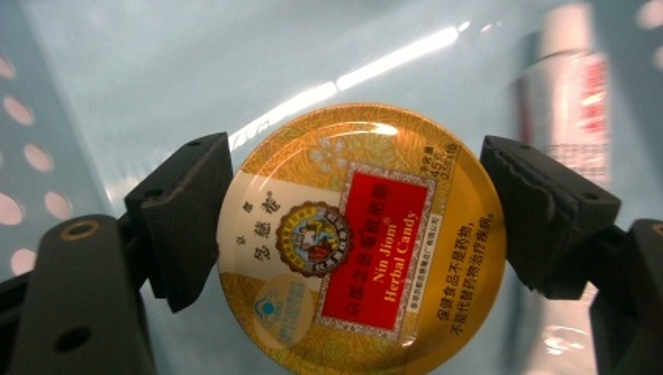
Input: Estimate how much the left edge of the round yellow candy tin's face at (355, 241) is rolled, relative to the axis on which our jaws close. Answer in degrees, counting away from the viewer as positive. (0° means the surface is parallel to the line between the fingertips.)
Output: 1
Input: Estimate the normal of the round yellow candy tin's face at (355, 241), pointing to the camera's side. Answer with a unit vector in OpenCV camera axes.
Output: (-0.01, 0.07, -1.00)
